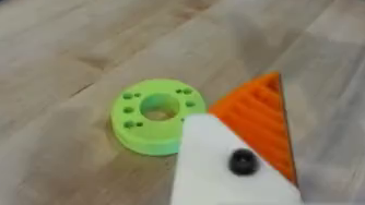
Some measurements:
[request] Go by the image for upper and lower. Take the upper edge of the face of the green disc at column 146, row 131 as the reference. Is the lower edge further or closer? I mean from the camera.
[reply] Closer.
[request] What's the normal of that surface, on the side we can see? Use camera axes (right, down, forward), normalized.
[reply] x=0.00, y=-0.74, z=-0.68
